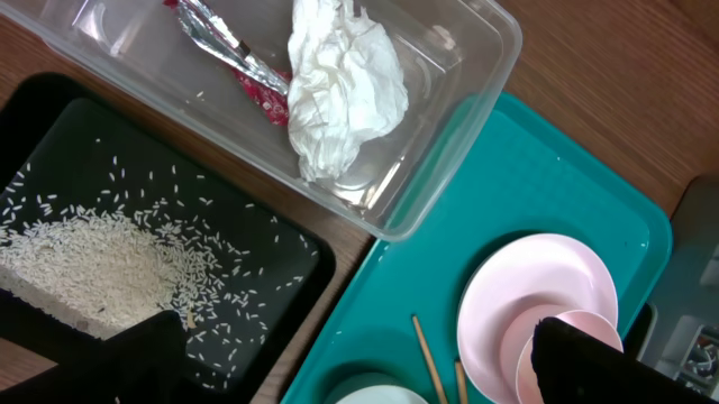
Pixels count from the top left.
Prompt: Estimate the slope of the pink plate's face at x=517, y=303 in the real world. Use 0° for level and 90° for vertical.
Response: 1 degree.

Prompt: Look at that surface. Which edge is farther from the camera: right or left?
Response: The right edge.

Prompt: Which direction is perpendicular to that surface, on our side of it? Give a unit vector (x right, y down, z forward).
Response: [0.18, 0.05, -0.98]

